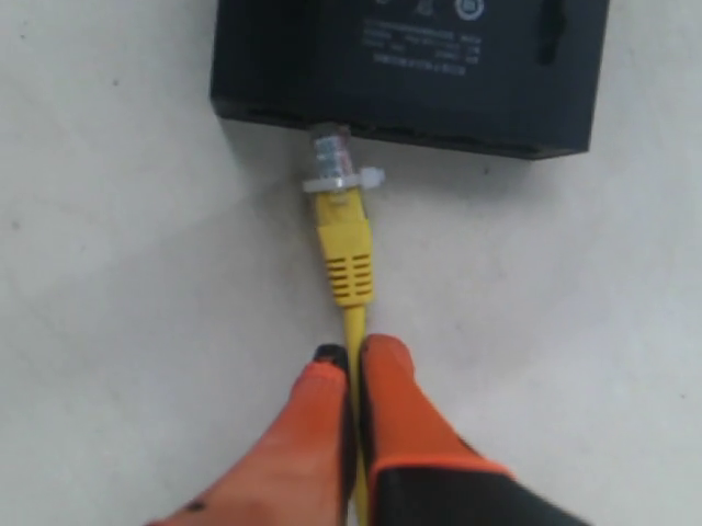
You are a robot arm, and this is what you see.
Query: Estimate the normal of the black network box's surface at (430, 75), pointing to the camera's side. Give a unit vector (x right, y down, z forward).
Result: x=0.18, y=0.15, z=-0.97
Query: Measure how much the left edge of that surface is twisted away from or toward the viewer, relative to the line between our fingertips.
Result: 9 degrees toward the viewer
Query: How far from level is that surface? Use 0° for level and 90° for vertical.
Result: 4 degrees
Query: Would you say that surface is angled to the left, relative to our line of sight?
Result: no
